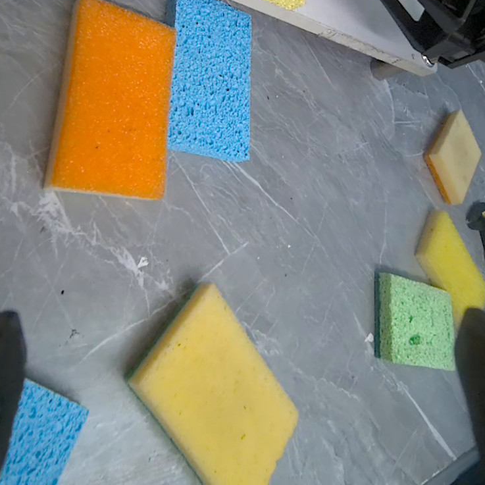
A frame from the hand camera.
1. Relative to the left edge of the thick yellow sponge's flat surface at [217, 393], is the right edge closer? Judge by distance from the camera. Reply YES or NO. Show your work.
Normal (right, down, forward): (0.66, -0.02, -0.75)
Result: NO
